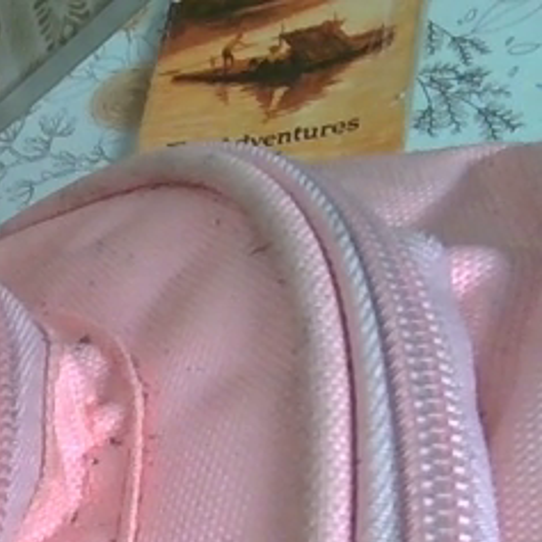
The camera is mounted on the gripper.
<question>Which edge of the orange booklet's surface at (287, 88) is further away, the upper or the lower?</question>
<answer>Upper.</answer>
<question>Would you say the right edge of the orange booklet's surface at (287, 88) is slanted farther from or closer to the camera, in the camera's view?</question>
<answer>Closer.</answer>
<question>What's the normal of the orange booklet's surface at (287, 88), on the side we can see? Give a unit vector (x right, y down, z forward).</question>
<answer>(-0.15, -0.59, -0.80)</answer>
